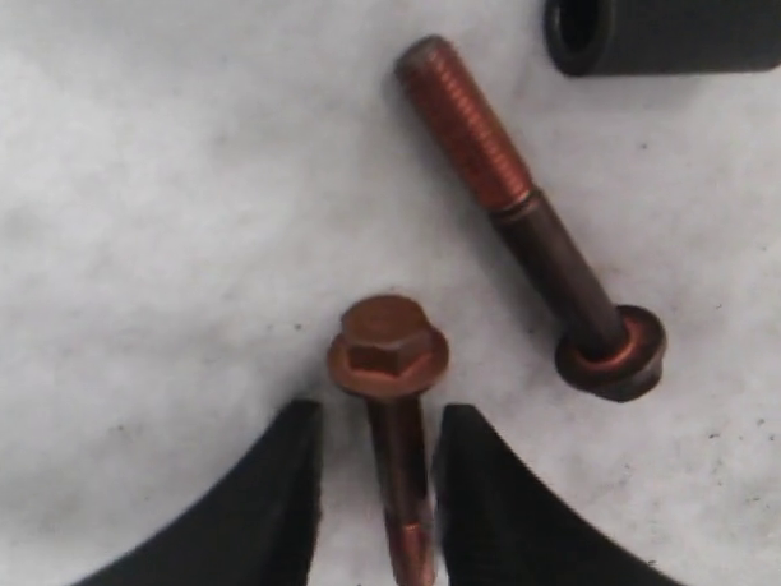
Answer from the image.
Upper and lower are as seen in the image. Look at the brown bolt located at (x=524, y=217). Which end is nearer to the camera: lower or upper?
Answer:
upper
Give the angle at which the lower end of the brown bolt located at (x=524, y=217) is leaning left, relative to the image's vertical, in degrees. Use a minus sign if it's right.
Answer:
-32
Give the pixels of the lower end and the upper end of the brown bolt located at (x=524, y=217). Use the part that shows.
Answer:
(x=636, y=398) and (x=417, y=42)
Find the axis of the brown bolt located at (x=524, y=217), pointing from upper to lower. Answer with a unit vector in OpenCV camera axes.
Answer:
[0.55, 0.66, 0.52]
